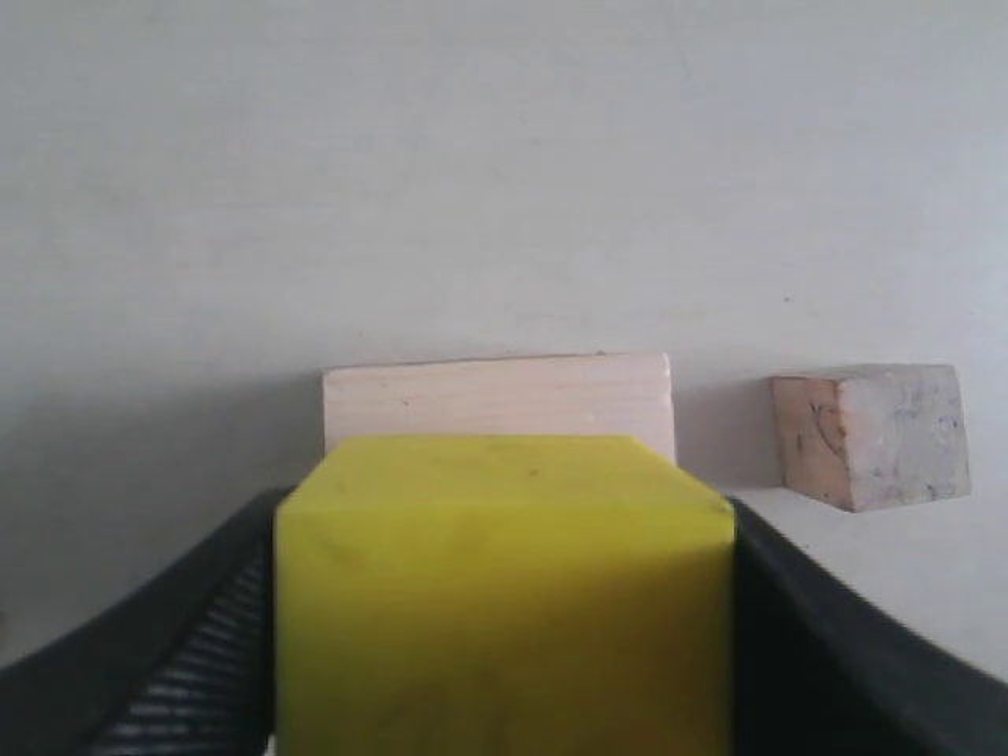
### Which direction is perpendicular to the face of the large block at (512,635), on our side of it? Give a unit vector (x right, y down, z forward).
x=0.09, y=0.00, z=-1.00

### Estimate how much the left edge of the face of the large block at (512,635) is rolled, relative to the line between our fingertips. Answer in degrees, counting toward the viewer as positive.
5

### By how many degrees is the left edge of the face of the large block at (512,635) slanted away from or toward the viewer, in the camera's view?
6° toward

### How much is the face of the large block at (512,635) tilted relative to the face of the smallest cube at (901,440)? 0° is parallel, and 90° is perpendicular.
4°

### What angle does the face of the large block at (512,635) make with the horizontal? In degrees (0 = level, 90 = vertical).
4°

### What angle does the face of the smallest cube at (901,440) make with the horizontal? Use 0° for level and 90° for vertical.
1°

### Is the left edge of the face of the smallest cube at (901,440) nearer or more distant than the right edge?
nearer

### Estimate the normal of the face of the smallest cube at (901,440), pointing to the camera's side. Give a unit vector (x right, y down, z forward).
x=0.15, y=0.01, z=-0.99

